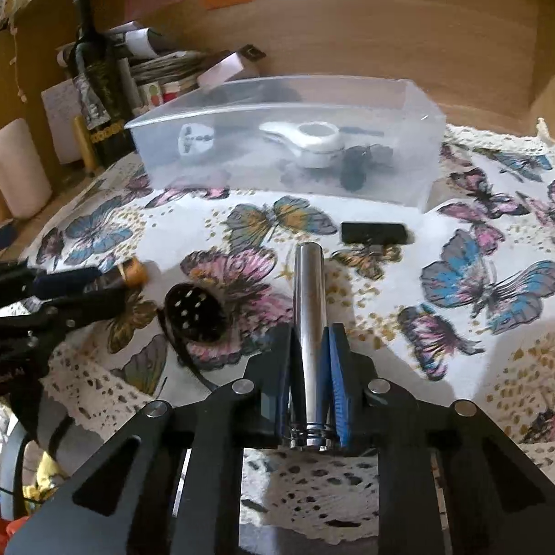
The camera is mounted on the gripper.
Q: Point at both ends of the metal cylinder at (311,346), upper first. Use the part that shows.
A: (308,241) and (313,450)
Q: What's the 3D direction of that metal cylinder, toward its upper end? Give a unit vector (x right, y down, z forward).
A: x=0.06, y=-0.74, z=0.67
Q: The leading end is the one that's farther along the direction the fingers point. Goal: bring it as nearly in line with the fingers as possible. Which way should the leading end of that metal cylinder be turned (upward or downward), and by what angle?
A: Turn it 30 deg down.
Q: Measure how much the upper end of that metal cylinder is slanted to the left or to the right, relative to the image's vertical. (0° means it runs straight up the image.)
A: 1 deg left.
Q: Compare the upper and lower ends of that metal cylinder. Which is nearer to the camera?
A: Lower.
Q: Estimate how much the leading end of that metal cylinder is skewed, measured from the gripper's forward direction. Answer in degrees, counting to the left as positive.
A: 1
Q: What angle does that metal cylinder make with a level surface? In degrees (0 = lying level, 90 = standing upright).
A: 2 deg.
